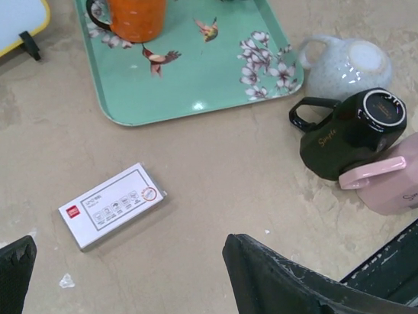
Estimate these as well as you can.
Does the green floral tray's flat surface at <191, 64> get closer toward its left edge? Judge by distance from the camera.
Yes
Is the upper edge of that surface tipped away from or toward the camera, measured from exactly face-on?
Away
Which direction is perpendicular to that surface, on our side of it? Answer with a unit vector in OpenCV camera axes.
x=0.20, y=-0.42, z=-0.88
